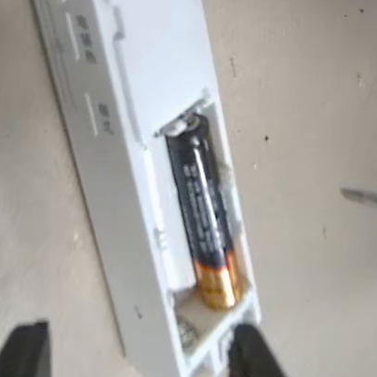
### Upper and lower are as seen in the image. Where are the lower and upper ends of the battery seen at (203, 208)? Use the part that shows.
(224, 310) and (184, 115)

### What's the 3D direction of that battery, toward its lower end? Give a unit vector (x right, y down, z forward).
(0.19, 0.83, 0.52)

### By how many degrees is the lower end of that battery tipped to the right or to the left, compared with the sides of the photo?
12° to the right

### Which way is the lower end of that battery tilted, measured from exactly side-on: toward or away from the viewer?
away from the viewer

